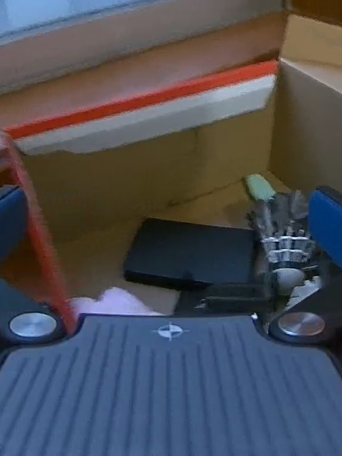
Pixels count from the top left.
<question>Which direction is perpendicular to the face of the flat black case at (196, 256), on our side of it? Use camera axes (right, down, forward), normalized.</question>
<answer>[-0.04, -0.71, -0.70]</answer>
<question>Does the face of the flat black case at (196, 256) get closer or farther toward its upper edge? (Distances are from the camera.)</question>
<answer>Farther</answer>
